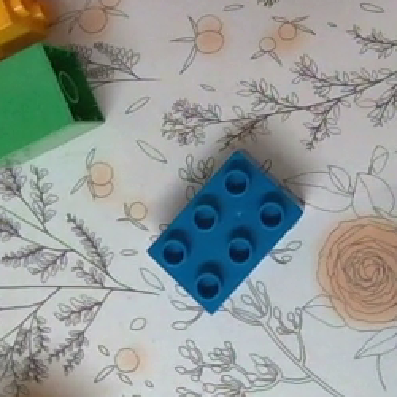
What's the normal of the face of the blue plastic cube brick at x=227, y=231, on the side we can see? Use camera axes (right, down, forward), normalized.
x=-0.18, y=0.11, z=-0.98

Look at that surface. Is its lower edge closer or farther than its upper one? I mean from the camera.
Farther

